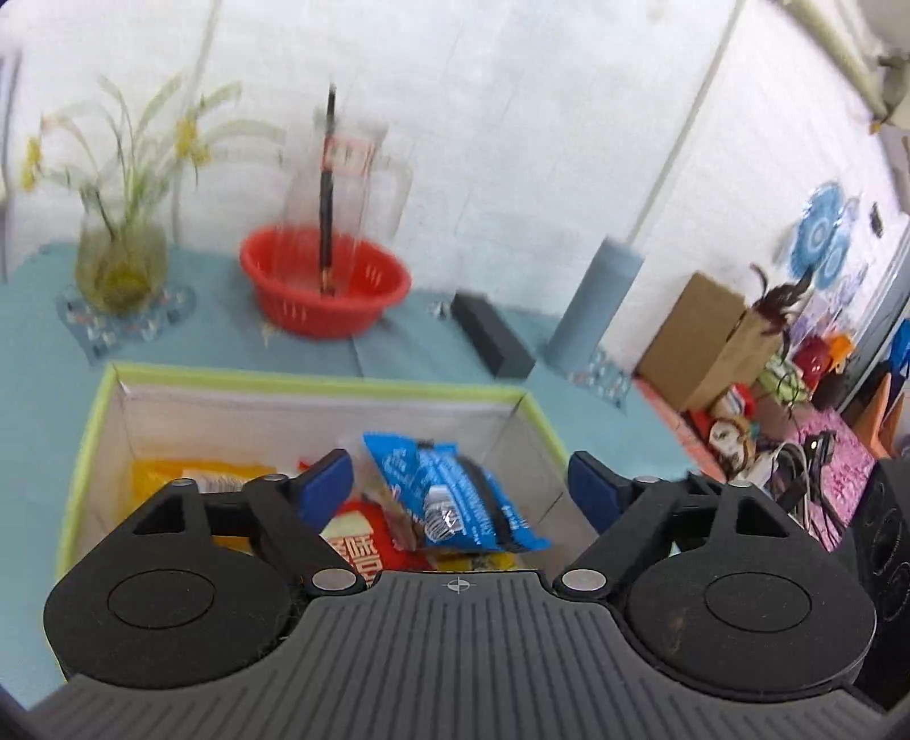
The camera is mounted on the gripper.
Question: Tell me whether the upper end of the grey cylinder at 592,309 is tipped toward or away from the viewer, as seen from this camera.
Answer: Toward the viewer.

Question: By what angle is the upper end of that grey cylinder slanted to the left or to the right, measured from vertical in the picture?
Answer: 28° to the right.

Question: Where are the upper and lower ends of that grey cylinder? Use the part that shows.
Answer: 624,246 and 558,371

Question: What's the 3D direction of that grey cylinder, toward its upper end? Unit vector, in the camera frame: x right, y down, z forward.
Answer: (0.33, -0.79, -0.52)

